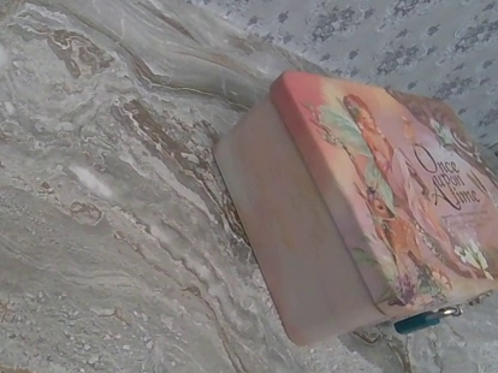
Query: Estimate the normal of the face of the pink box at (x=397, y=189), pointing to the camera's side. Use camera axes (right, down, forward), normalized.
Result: [0.63, -0.52, -0.57]
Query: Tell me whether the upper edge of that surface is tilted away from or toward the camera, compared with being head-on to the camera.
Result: Away from the camera
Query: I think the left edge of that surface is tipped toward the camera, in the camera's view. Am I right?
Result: Yes
